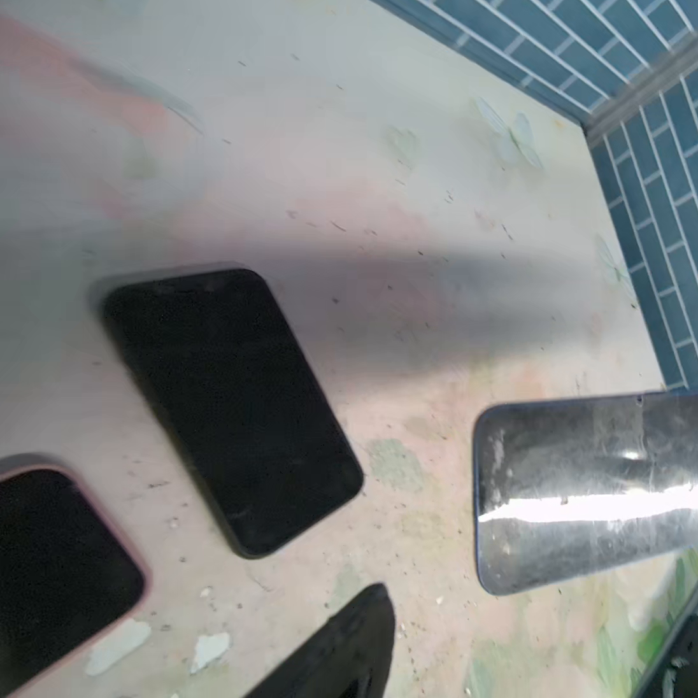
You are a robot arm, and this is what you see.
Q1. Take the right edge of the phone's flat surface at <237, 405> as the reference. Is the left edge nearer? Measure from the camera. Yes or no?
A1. Yes

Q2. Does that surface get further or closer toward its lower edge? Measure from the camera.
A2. Closer

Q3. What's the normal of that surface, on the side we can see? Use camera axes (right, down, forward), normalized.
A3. (0.45, -0.33, -0.83)

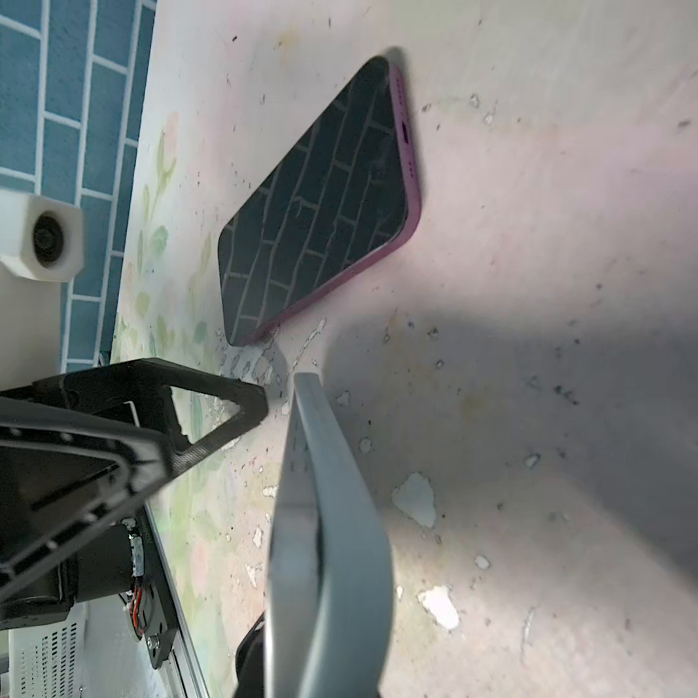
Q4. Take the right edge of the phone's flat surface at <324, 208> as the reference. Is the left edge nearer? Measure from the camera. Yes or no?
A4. No

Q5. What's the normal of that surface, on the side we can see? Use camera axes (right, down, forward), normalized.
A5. (-0.73, -0.05, -0.68)

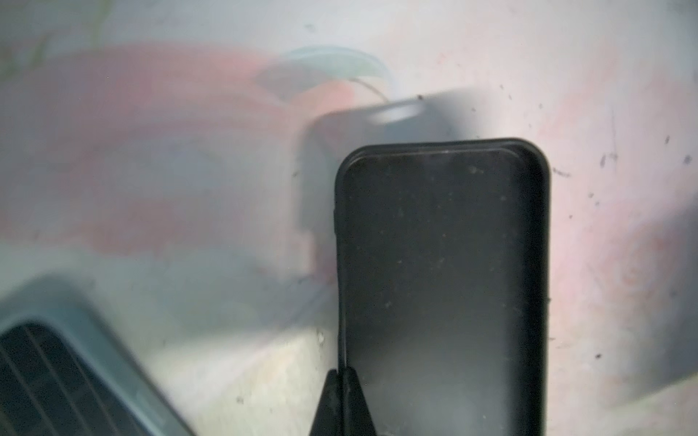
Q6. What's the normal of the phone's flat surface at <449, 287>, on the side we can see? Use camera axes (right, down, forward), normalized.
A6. (0.14, 0.06, -0.99)

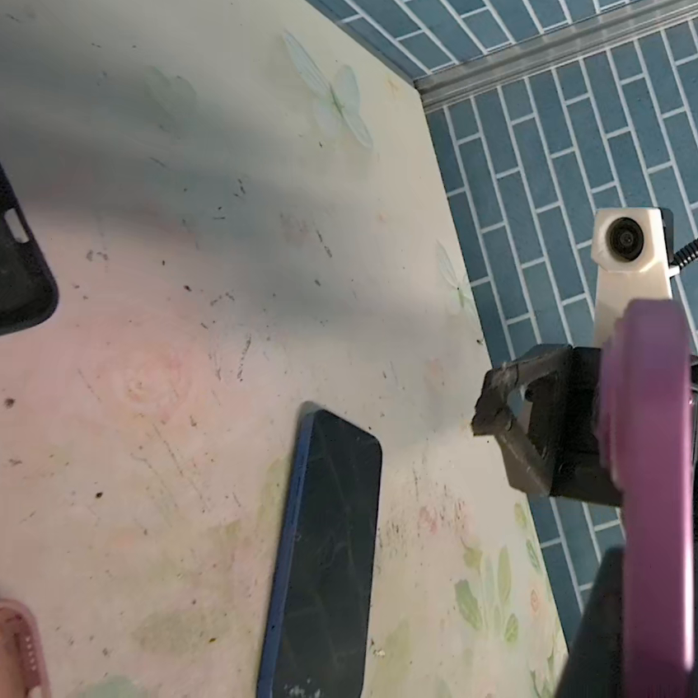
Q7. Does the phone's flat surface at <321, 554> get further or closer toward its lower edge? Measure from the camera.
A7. Closer

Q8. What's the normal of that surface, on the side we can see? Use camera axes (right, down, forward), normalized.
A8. (0.80, -0.26, -0.54)

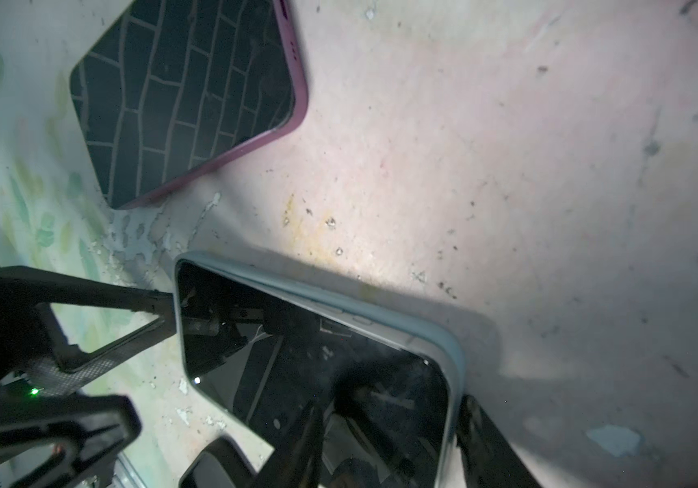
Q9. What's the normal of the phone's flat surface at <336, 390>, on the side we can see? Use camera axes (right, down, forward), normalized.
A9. (-0.55, 0.11, -0.83)

